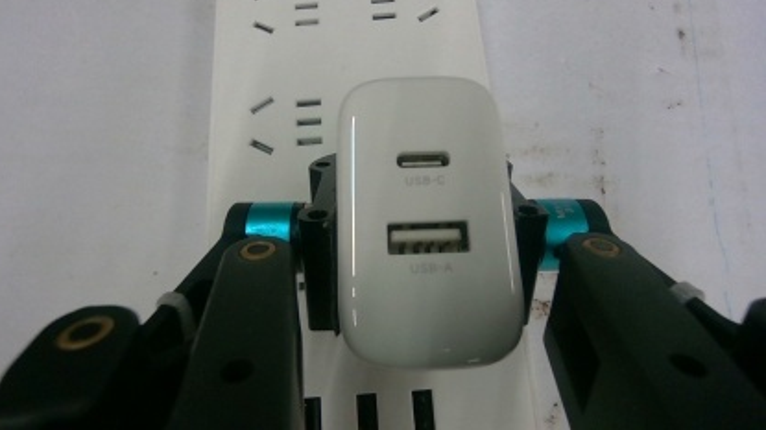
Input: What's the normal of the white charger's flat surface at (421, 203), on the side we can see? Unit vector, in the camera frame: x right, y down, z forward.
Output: (0.02, -0.20, -0.98)
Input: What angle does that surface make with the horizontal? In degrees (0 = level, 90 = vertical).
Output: 3°.
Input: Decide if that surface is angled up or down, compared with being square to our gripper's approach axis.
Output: Up.
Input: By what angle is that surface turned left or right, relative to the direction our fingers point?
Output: 0°.
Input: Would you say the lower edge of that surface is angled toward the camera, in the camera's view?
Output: Yep.
